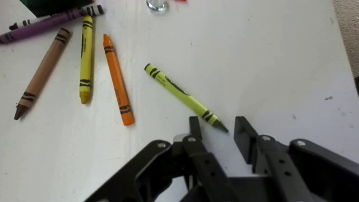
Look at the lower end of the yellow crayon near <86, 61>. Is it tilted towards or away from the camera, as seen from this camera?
Towards the camera
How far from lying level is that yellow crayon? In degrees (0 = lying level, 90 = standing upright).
1°
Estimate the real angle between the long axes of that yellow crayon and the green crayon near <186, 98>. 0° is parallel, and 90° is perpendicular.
45°
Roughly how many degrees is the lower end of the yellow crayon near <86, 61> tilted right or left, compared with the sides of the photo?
3° left
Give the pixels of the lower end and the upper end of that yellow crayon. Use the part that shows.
<83, 103> and <88, 15>
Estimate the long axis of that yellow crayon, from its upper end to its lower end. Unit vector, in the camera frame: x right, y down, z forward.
(0.07, 0.96, -0.28)
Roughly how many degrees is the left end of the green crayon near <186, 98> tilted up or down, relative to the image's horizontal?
39° up
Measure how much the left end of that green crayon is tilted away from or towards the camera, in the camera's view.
11° away from the camera
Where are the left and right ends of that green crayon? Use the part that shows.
<145, 66> and <227, 131>
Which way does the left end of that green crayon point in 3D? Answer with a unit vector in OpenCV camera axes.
(-0.76, -0.62, 0.19)
